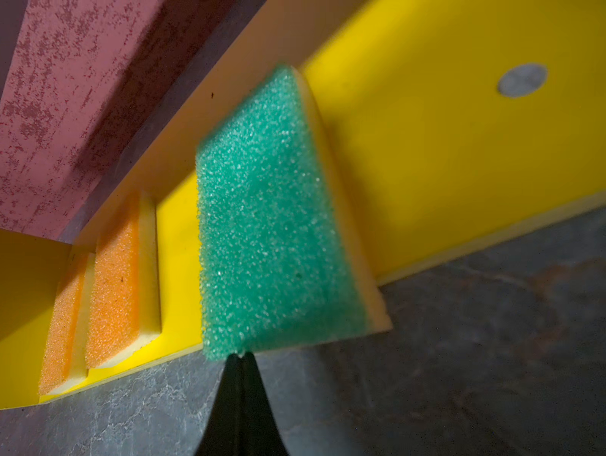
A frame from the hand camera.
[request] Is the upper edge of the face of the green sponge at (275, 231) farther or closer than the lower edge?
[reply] farther
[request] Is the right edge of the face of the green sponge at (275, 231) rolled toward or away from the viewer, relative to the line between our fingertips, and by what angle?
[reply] toward the viewer by 43 degrees
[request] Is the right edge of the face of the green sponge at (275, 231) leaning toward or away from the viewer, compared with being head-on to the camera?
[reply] toward the viewer
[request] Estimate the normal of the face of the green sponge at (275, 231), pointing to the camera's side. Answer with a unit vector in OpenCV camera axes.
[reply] x=-0.48, y=-0.24, z=-0.84
